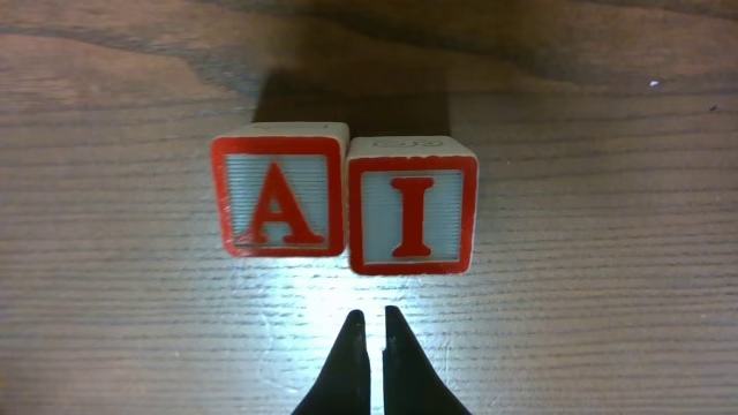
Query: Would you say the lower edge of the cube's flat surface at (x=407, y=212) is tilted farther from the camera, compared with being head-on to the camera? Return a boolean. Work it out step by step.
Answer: Normal (right, down, forward): x=0.03, y=0.37, z=-0.93
Result: True
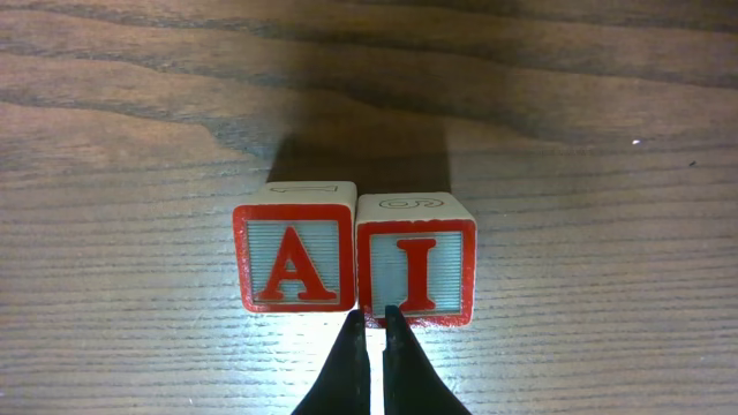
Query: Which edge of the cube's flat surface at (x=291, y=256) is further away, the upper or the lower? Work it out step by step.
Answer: Normal (right, down, forward): x=-0.01, y=0.26, z=-0.96
Result: Lower
